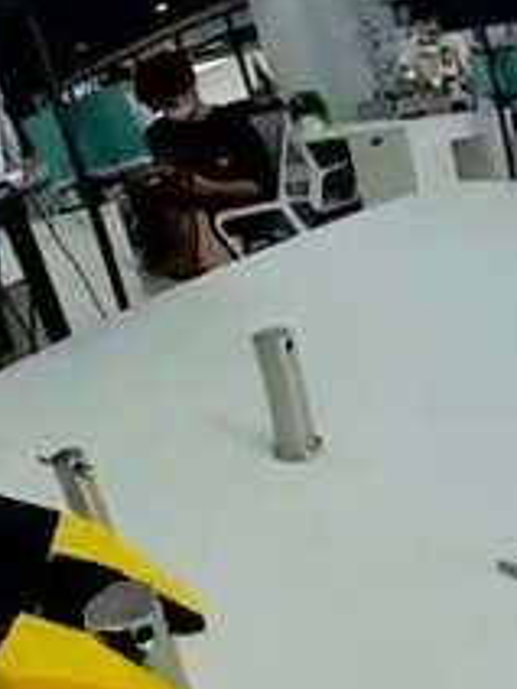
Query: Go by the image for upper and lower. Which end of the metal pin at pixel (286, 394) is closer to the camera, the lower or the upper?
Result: upper
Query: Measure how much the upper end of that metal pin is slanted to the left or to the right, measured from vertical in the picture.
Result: 13 degrees left
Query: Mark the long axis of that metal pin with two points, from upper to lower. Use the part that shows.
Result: (271, 328) and (300, 460)
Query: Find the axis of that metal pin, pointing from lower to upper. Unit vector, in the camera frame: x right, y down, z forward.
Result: (-0.22, -0.93, -0.30)
